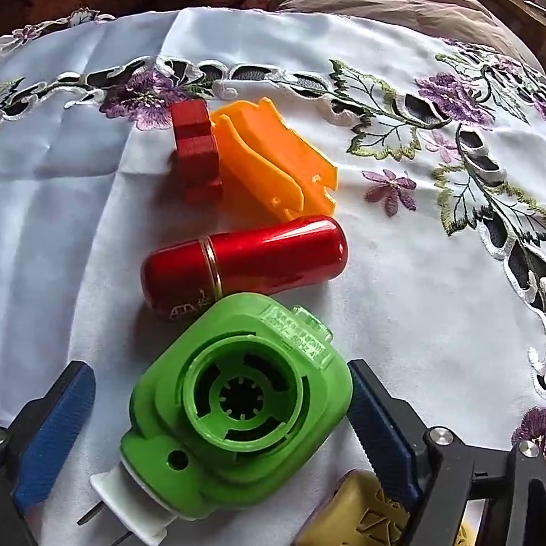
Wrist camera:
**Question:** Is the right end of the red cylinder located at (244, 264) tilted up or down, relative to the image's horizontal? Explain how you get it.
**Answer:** Ends: right (346, 240); left (142, 289)
Result: Up.

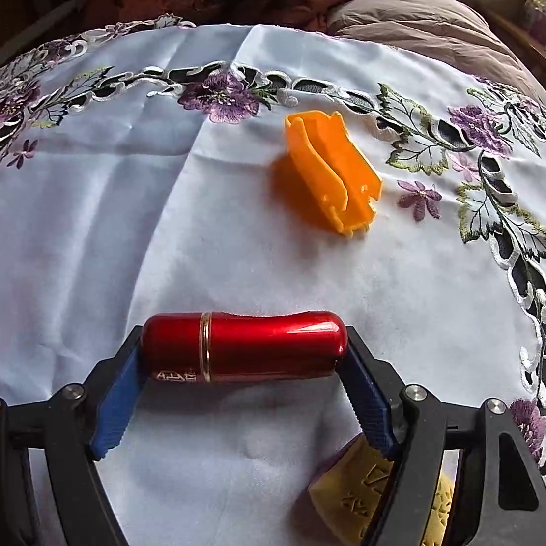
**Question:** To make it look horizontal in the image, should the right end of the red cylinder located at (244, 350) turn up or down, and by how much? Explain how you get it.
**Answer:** Ends: right (347, 340); left (141, 352)
Result: Turn it down by 3°.

